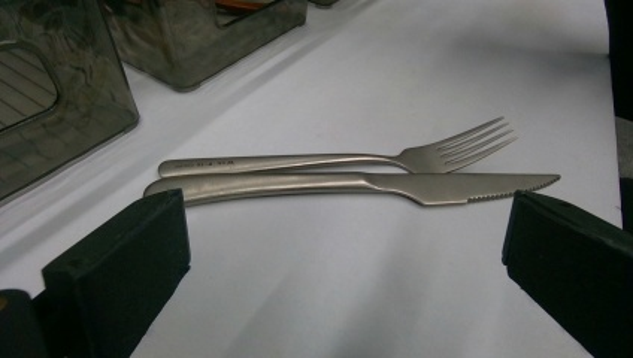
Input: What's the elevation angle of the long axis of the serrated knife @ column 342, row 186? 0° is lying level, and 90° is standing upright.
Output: 0°
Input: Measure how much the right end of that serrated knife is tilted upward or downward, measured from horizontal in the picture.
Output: 0°
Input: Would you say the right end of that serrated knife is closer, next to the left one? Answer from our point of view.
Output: No
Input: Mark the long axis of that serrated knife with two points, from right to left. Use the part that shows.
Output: column 559, row 188 and column 144, row 184
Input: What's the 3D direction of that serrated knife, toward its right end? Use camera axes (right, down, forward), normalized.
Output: x=0.99, y=0.01, z=0.12
